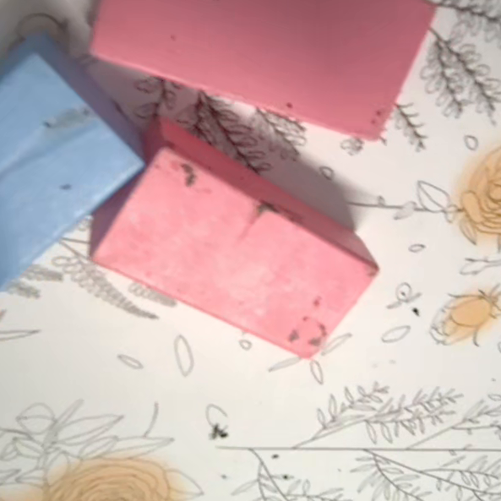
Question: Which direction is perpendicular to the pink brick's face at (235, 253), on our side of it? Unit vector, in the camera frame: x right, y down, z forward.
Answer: (0.21, 0.55, -0.81)

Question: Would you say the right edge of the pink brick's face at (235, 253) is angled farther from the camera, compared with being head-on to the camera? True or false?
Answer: True.

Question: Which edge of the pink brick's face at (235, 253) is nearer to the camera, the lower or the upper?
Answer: The upper edge.

